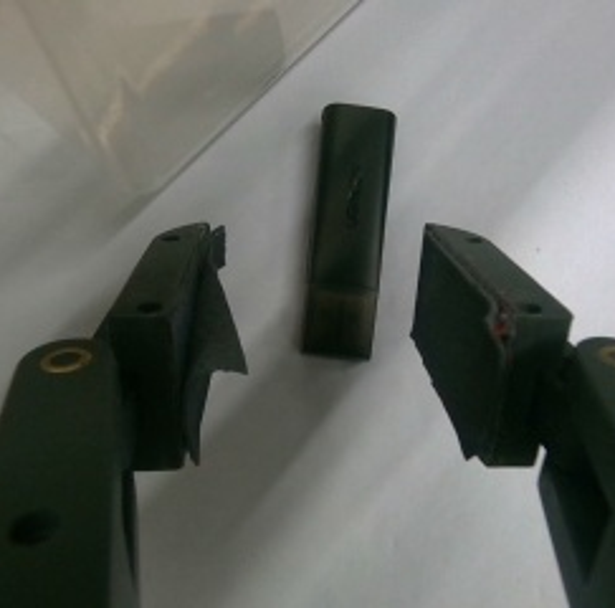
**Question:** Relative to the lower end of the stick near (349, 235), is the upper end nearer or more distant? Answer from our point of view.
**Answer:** more distant

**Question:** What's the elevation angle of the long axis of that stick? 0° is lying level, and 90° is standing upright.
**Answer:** 4 deg

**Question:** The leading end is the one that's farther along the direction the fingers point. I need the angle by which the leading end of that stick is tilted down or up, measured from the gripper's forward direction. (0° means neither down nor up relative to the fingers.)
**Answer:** up by 63 deg

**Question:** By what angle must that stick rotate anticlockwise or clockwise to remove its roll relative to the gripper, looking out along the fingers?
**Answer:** turn it anticlockwise by 7 deg

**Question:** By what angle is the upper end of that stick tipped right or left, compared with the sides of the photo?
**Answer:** right by 5 deg

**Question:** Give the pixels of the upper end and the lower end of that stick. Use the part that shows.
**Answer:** (361, 105) and (337, 358)

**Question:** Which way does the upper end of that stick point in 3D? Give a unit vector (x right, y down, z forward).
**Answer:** x=0.10, y=-0.98, z=0.16

